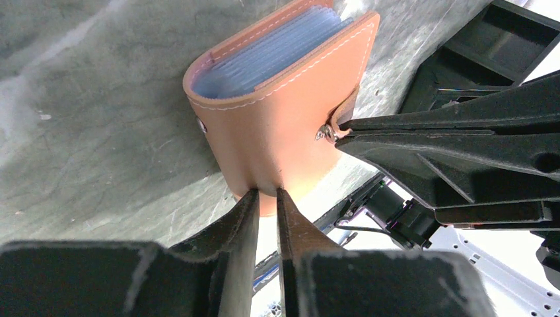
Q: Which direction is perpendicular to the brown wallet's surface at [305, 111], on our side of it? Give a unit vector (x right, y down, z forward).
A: x=0.65, y=0.63, z=-0.42
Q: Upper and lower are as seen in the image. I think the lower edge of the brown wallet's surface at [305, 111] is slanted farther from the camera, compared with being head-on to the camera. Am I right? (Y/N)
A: Y
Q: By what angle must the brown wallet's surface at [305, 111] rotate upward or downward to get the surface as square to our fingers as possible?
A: Turn it 5° up
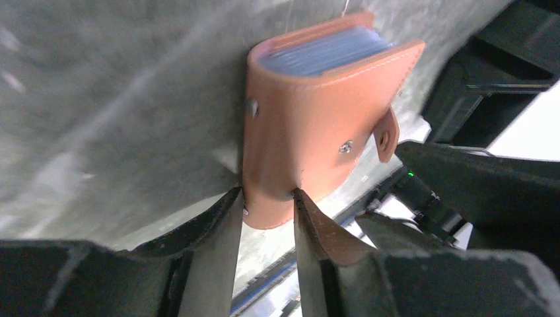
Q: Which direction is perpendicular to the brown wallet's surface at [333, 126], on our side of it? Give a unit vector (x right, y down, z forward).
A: x=0.54, y=0.70, z=-0.47
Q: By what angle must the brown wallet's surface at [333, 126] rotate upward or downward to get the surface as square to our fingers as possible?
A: Turn it 5° up
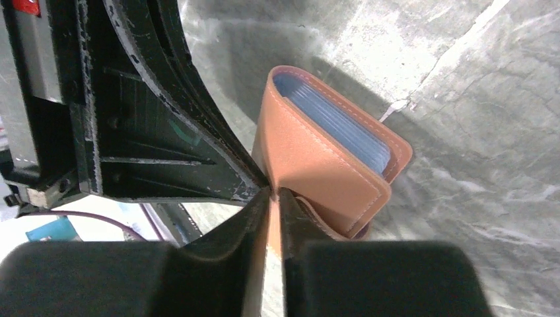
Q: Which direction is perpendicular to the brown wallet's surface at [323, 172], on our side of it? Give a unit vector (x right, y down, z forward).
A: x=-0.68, y=0.36, z=-0.64
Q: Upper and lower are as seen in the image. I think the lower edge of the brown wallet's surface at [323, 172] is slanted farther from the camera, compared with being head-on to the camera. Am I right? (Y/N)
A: Y
